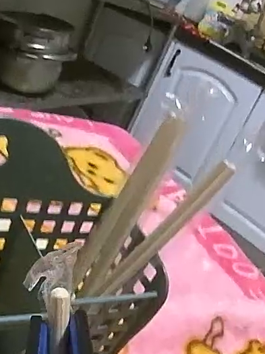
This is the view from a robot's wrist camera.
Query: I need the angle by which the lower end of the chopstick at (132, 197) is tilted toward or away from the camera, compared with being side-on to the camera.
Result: Away by 4°.
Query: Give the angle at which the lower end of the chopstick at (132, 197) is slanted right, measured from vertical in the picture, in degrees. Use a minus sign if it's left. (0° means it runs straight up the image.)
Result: -31
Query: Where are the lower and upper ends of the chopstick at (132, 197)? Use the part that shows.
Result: (82, 279) and (181, 115)
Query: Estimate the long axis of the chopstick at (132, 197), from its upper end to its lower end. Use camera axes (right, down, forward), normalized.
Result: (-0.51, 0.86, 0.03)
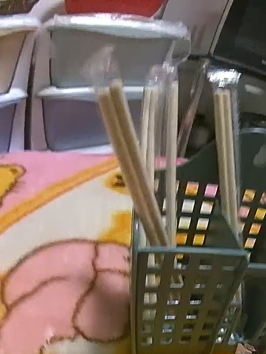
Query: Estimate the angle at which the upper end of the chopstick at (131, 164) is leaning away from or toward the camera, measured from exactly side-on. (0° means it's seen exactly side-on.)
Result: Toward by 27°.
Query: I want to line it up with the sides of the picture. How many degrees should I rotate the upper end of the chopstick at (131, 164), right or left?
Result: Turn it right by 19°.
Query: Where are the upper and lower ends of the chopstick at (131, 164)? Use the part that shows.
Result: (105, 83) and (161, 245)
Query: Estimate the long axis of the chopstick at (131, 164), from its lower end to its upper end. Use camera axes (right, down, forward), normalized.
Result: (-0.32, -0.83, -0.45)
